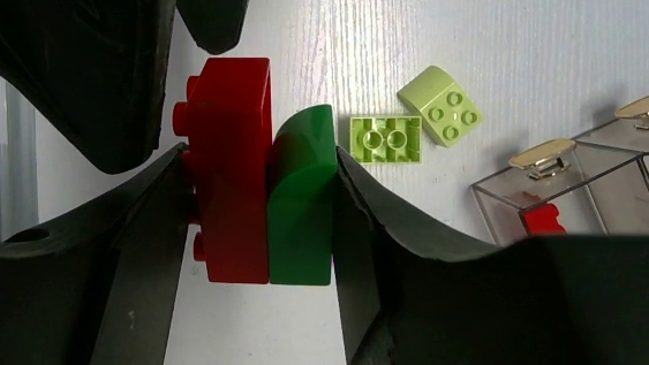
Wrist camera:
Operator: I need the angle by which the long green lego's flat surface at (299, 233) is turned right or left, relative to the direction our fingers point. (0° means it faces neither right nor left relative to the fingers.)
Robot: 3 degrees left.
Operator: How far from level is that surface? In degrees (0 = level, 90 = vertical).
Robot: 27 degrees.
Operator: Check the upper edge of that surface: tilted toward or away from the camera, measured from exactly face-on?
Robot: Toward the camera.
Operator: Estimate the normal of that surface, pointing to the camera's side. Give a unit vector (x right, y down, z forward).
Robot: x=0.03, y=0.61, z=-0.79
